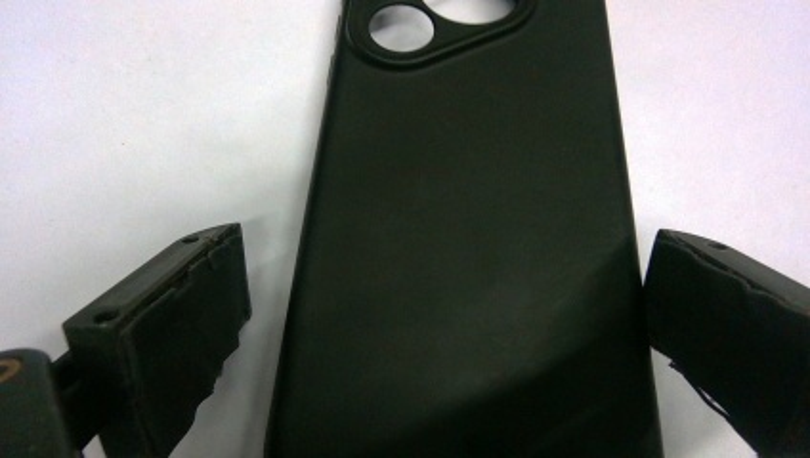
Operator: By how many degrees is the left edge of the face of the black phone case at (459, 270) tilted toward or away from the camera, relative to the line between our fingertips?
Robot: 0 deg
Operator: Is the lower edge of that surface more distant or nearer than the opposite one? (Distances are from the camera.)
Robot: nearer
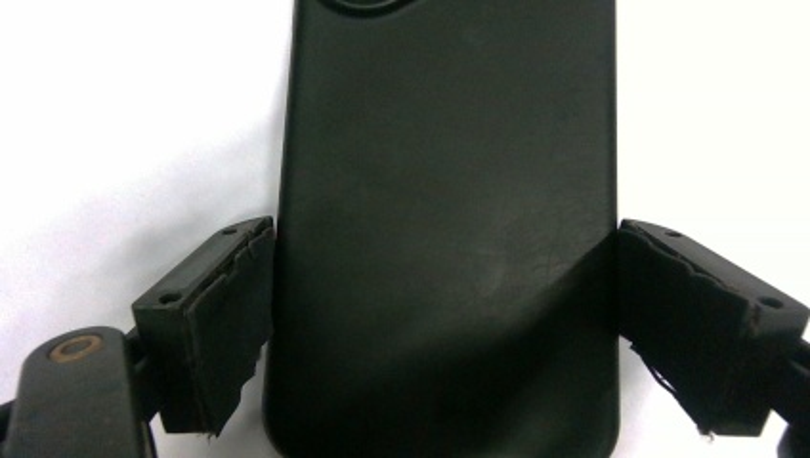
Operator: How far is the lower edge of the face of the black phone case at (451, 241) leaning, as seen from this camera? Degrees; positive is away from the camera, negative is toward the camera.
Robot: -3
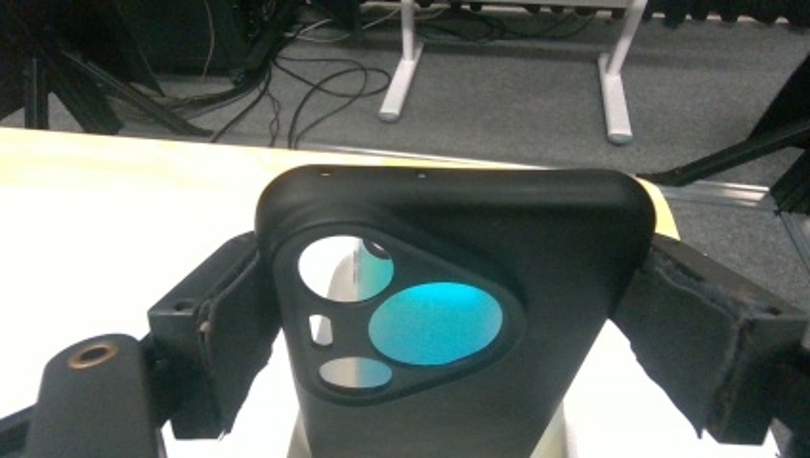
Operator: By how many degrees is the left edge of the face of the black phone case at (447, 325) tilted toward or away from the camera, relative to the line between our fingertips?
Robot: toward by 2 deg
